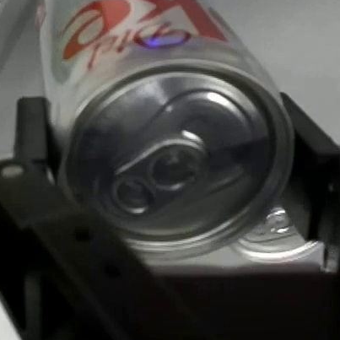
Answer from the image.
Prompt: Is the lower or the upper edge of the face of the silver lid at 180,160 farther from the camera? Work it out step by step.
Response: Normal (right, down, forward): [0.19, 0.52, -0.84]
Result: the lower edge

